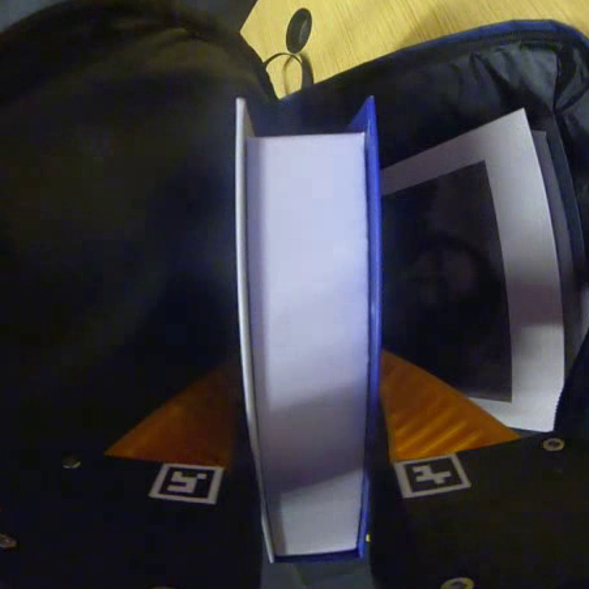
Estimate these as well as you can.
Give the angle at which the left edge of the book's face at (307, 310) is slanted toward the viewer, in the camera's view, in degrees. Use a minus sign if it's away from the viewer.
4
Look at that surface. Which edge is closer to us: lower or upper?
the upper edge
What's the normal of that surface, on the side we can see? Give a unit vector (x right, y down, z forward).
(0.04, 0.16, -0.99)
